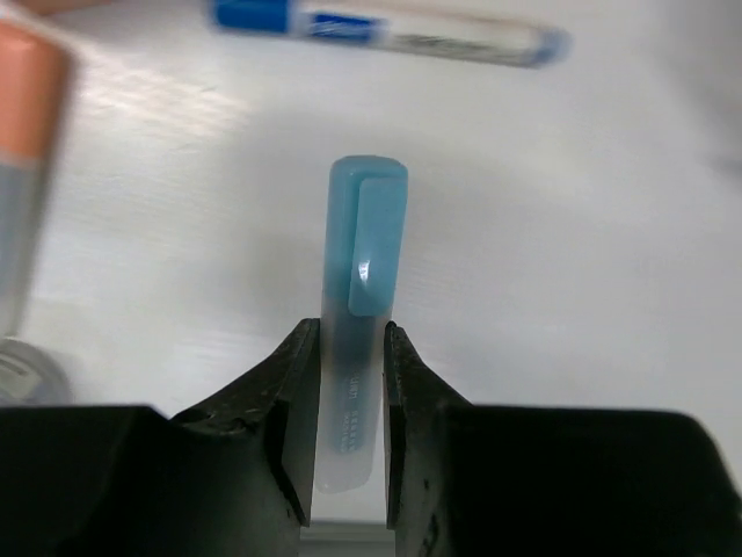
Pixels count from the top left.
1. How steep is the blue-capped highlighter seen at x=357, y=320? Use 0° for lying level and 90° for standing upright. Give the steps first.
Ends: lower x=343, y=494; upper x=370, y=156
Axis, upper to lower (right, down, forward): (-0.08, 0.94, 0.33)
Up: (0.25, 0.24, -0.94)
Result: 6 degrees
